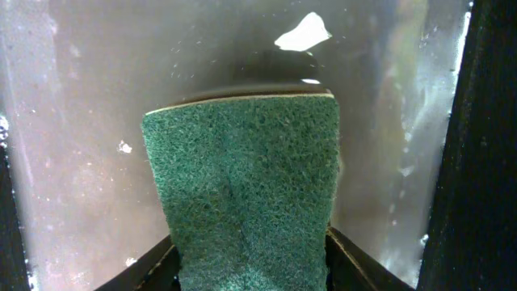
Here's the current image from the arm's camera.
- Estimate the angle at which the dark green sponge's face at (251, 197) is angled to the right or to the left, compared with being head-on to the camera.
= 2 deg to the left
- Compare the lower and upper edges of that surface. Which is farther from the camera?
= the lower edge
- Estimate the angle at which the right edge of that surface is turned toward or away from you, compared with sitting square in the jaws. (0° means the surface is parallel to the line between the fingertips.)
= 1 deg toward me
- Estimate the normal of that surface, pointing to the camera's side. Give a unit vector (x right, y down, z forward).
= [-0.01, 0.24, -0.97]
